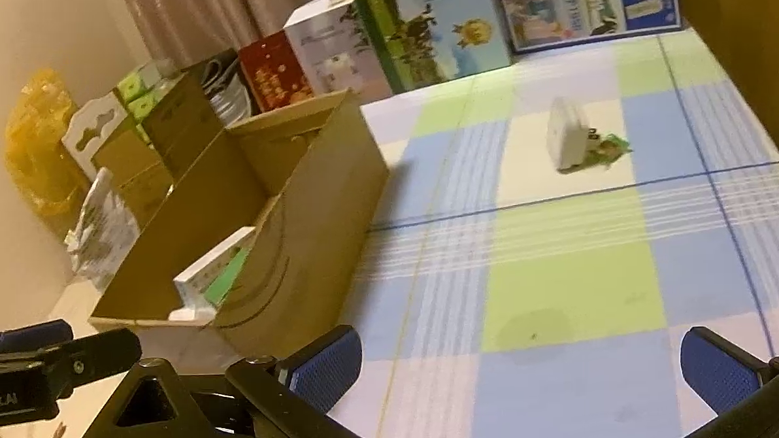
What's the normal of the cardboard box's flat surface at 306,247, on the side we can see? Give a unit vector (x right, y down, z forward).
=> [0.89, -0.12, -0.43]
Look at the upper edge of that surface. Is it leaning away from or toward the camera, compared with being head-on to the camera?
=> Away
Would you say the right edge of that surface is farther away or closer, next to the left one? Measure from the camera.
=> Farther away
